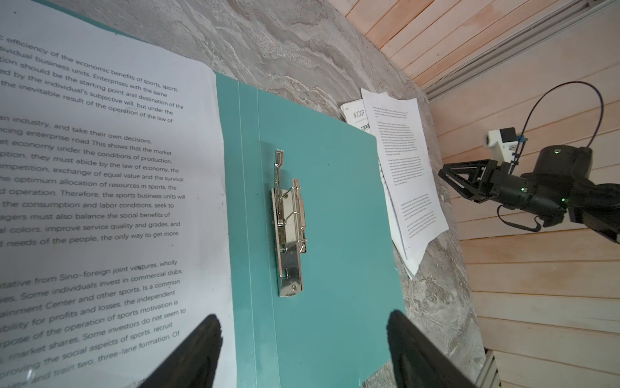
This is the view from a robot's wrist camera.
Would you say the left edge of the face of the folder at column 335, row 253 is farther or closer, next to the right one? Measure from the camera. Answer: Closer.
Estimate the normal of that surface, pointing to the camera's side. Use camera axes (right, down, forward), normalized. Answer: x=0.66, y=-0.23, z=-0.72
